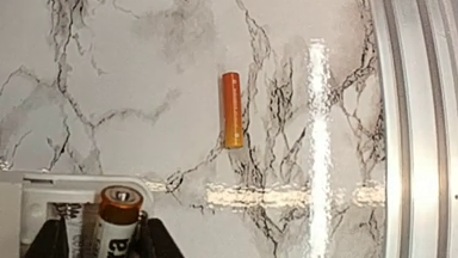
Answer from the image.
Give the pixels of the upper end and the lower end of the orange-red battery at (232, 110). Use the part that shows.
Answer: (229, 73) and (234, 148)
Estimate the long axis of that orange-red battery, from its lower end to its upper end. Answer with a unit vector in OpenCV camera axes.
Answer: x=-0.06, y=-0.98, z=0.17
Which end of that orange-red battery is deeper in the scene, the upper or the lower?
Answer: The upper end
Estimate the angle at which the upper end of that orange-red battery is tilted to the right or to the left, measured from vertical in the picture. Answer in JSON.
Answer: {"direction": "left", "degrees": 4}
